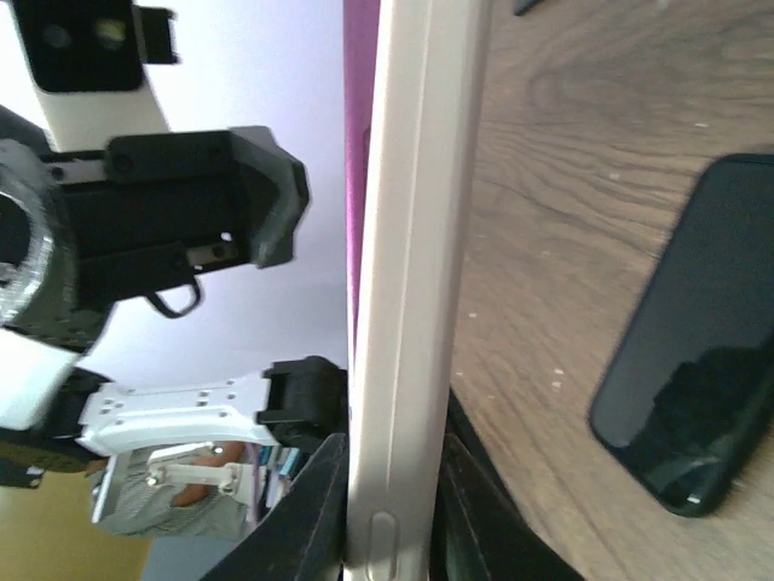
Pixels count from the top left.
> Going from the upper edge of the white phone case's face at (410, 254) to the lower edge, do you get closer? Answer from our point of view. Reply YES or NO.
NO
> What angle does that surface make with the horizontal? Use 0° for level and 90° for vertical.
77 degrees.
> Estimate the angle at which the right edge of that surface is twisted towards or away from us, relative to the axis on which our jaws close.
0 degrees.
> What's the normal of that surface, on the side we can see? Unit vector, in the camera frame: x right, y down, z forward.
x=-0.02, y=0.23, z=-0.97
